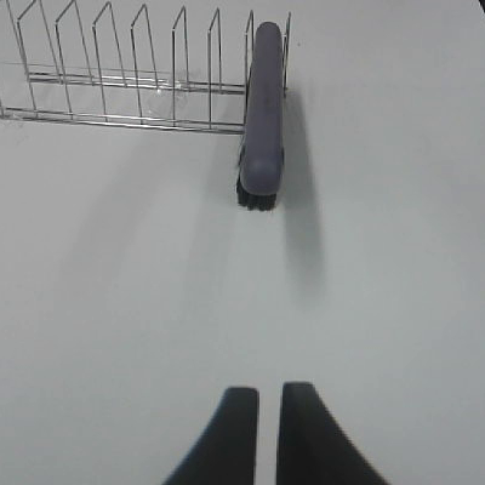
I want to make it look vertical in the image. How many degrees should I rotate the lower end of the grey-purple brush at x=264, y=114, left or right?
Turn it right by 2 deg.
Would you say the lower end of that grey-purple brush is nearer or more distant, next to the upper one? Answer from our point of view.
Nearer.
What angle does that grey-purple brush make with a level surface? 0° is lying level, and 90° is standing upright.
6 deg.
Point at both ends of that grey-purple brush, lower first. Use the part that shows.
x=260, y=199 and x=268, y=22
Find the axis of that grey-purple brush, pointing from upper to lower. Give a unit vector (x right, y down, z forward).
x=-0.05, y=0.60, z=-0.80
